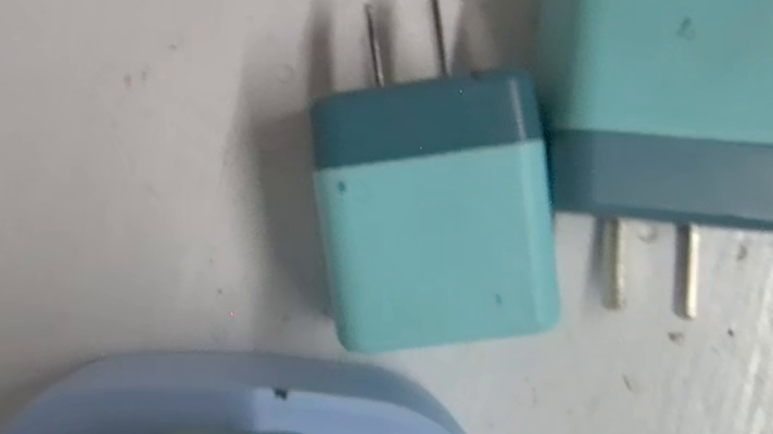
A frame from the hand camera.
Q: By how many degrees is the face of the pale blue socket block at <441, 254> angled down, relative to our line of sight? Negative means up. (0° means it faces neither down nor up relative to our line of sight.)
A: 10
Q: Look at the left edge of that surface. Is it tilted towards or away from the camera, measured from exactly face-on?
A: Towards.
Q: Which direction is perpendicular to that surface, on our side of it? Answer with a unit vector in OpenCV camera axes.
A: x=0.08, y=0.13, z=-0.99
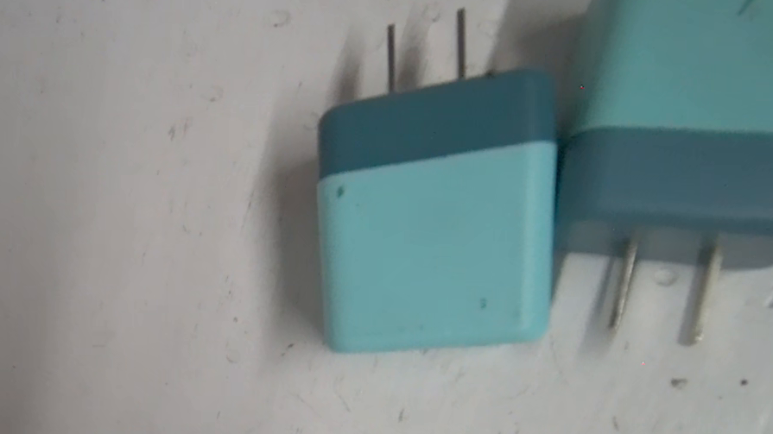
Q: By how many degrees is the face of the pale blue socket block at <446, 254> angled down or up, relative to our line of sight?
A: 7 degrees up.
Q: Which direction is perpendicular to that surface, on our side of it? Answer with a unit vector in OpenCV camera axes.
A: x=-0.02, y=-0.17, z=-0.99
